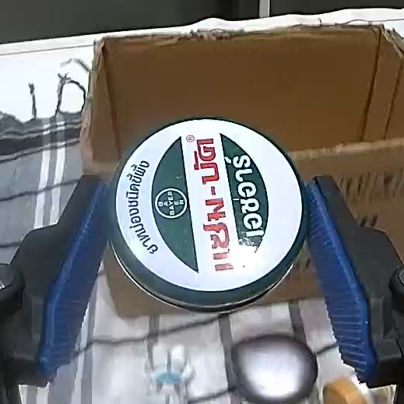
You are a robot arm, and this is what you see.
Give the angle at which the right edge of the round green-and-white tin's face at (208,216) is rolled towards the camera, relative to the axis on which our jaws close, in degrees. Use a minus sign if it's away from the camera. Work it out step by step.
Normal (right, down, forward): x=0.03, y=-0.35, z=-0.94
Line between the fingertips: x=1.00, y=0.00, z=0.01
Result: -1
